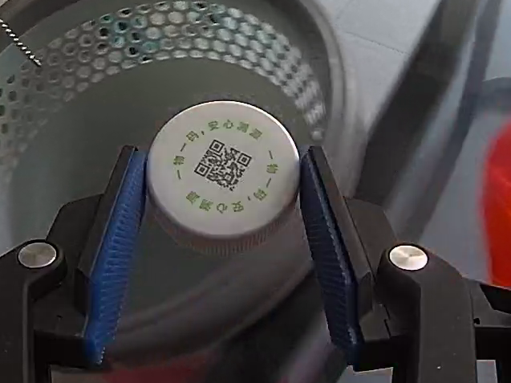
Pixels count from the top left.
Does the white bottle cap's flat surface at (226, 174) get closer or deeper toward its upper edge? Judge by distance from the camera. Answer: Deeper.
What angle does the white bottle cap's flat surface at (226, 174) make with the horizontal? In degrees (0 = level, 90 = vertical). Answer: 13°.
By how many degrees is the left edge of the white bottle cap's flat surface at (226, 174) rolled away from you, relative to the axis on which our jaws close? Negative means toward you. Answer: 3
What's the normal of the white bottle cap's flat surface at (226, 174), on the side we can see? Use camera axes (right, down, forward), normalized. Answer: x=0.02, y=-0.30, z=-0.95
